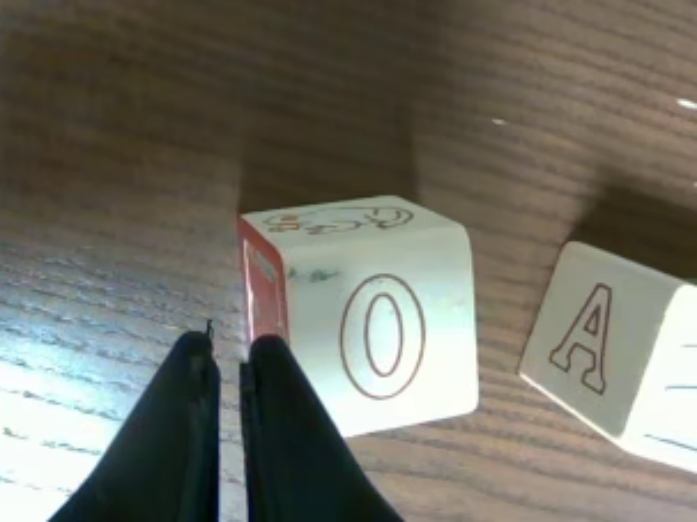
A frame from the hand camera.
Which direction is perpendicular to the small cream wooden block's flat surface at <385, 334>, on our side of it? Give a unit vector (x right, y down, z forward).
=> [0.35, 0.27, -0.90]
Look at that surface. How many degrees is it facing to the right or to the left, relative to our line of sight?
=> 24 degrees right.
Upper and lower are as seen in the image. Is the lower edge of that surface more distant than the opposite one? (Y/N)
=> Y
